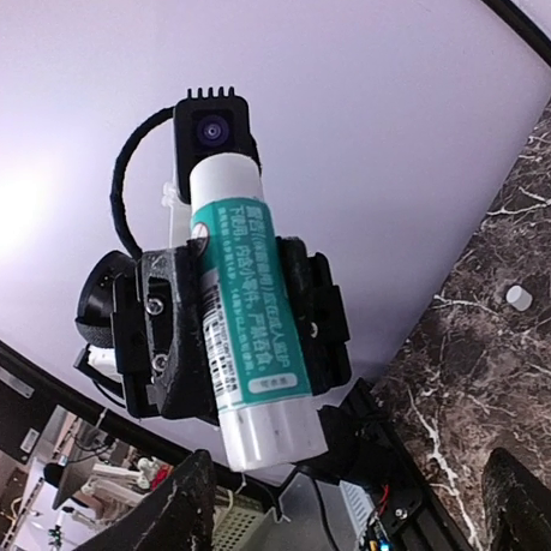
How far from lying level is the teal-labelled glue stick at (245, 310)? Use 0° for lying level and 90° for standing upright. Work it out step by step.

Ends: upper (222, 153); lower (278, 465)
Axis, lower to upper (right, down, forward): (-0.18, -0.92, 0.35)
Up: (-0.84, -0.51, -0.18)
Result: 34 degrees

